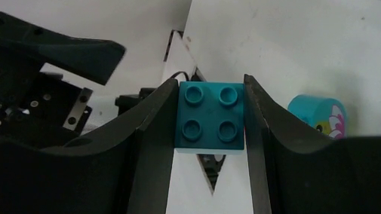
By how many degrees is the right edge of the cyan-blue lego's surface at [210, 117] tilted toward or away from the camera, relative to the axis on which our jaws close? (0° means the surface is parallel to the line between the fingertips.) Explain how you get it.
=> Normal (right, down, forward): x=-0.05, y=-0.13, z=-0.99
Line between the fingertips: x=0.99, y=0.00, z=-0.11
Result: 4° away
